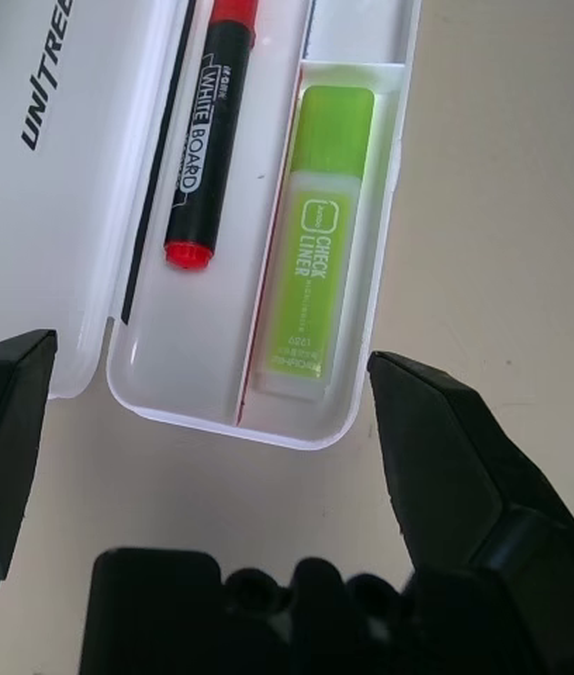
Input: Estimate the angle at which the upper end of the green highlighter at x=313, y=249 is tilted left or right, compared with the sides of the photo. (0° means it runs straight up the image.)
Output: right by 8°
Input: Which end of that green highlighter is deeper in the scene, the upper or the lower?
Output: the upper end
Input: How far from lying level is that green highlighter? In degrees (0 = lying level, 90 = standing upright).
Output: 1°
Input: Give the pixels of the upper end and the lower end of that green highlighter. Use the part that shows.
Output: x=336, y=87 and x=291, y=396
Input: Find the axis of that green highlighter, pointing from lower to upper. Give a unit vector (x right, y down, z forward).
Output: [0.14, -0.98, 0.16]
